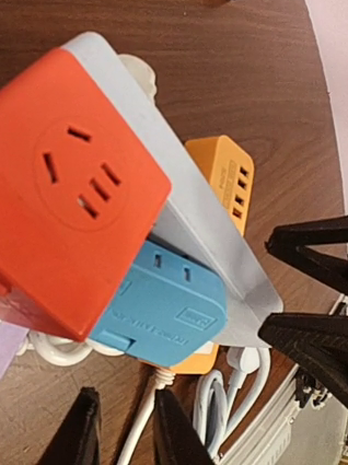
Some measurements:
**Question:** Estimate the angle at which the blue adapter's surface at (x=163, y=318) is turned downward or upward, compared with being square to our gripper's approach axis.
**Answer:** downward by 12°

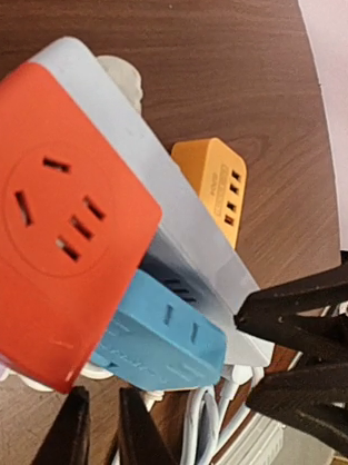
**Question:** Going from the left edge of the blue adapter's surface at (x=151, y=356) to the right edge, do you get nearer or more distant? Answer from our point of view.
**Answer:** nearer

